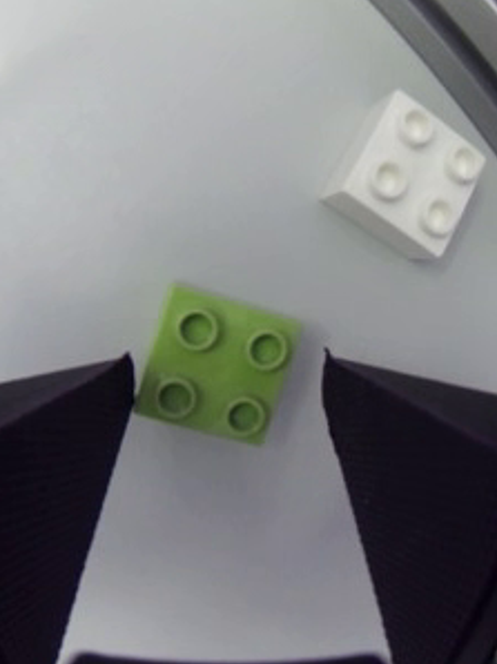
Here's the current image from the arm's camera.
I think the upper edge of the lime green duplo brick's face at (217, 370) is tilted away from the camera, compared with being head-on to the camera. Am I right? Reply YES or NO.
NO

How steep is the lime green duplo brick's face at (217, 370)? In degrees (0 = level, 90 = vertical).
3°

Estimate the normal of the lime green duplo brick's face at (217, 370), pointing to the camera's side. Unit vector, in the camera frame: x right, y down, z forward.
[0.13, 0.19, -0.97]

